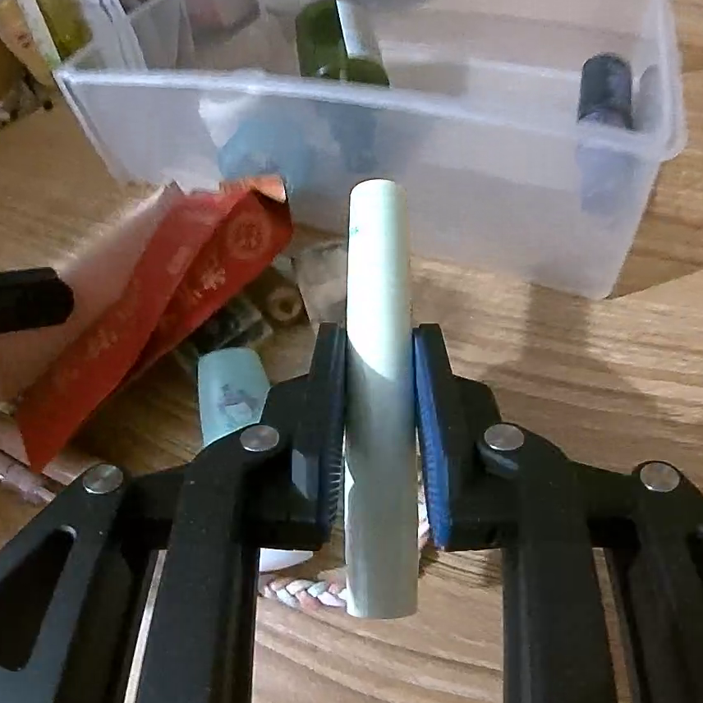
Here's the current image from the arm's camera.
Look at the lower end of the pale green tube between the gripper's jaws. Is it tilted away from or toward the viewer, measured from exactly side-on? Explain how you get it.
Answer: Ends: lower x=383, y=619; upper x=377, y=179
Axis, upper to lower (right, down, forward): x=-0.01, y=0.97, z=-0.24
Result: Toward
